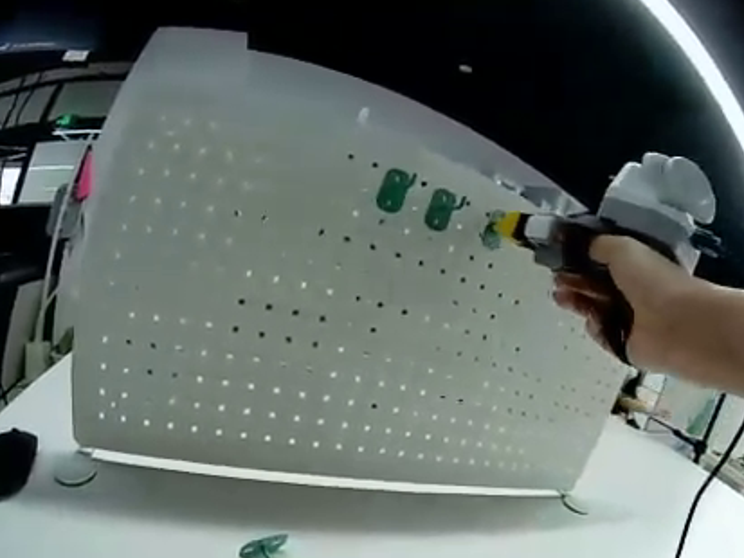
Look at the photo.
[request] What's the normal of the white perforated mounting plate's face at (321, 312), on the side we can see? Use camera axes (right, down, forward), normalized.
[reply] x=0.28, y=0.08, z=-0.96
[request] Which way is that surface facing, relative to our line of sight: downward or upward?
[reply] Downward
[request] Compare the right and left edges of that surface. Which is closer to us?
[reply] The left edge
